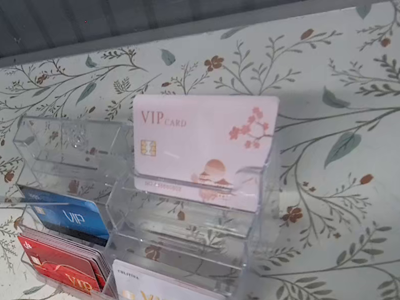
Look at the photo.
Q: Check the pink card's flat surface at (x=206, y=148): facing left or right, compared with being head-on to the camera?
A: left
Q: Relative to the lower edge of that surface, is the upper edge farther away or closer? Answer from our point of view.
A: closer
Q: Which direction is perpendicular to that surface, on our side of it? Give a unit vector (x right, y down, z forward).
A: [-0.42, 0.20, -0.89]
